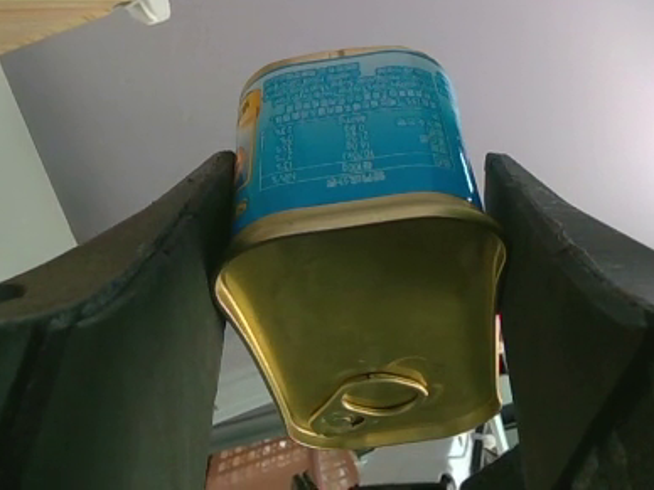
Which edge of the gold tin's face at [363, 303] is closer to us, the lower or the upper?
Upper.
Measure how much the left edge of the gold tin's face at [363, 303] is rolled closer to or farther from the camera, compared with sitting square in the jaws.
4 degrees closer.
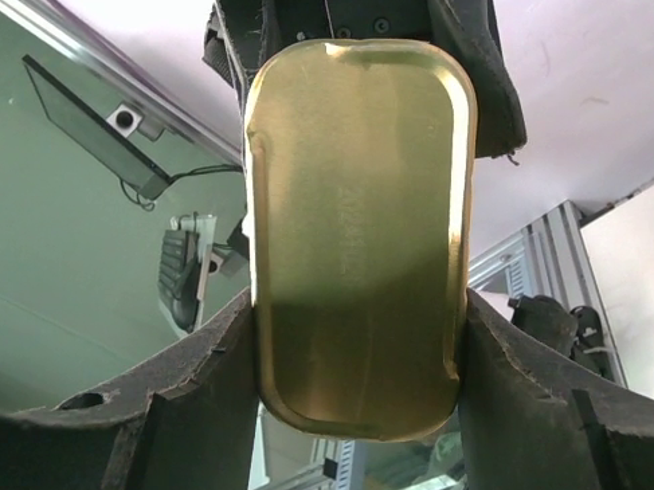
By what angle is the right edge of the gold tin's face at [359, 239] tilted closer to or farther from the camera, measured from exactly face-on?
6 degrees closer.
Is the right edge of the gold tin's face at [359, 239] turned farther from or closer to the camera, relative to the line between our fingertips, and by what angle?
5 degrees closer.
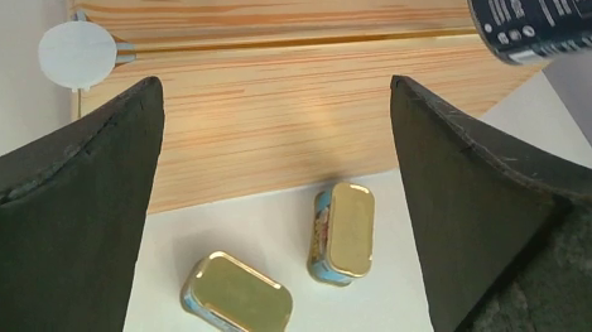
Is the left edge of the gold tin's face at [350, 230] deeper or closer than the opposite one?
Closer.
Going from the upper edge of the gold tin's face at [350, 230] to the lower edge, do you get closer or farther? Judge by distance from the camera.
Closer.
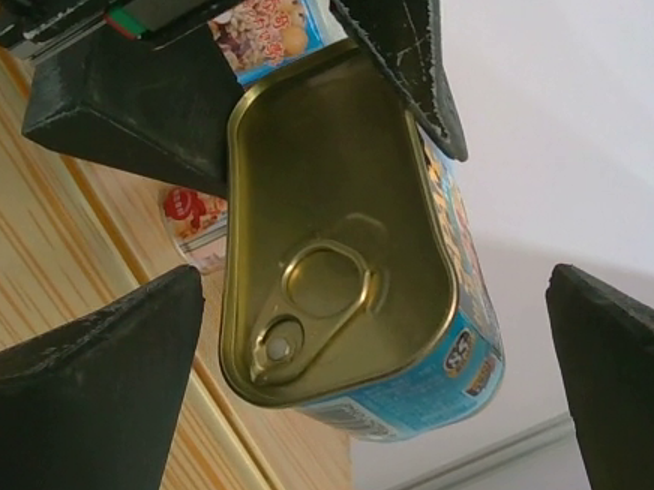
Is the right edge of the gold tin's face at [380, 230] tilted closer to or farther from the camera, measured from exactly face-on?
Closer.
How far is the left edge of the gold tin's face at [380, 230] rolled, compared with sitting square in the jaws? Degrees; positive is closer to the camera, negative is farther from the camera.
-23
